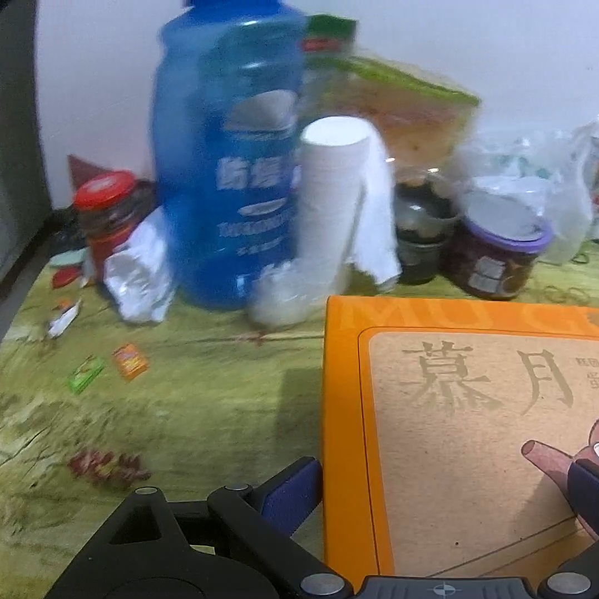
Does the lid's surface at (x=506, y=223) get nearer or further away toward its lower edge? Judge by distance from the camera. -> nearer
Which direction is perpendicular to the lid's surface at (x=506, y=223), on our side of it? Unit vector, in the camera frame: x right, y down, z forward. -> (0.03, -0.69, -0.72)
